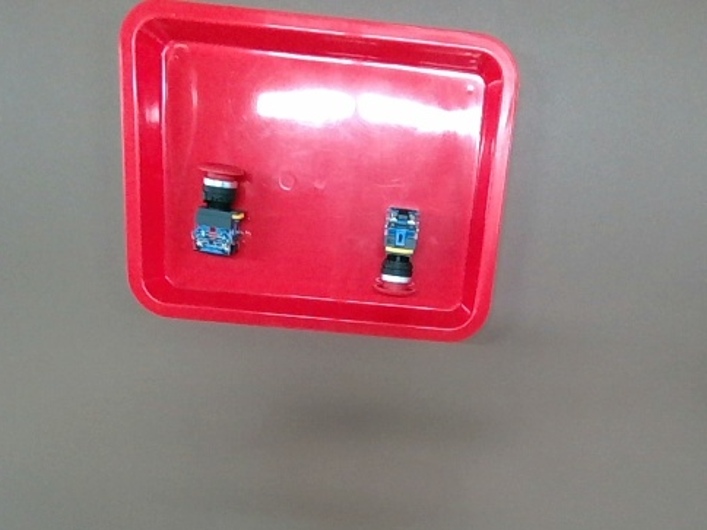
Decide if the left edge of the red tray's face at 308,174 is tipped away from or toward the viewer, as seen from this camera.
Away.
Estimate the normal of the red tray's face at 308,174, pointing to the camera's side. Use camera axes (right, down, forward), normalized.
(-0.07, 0.11, -0.99)
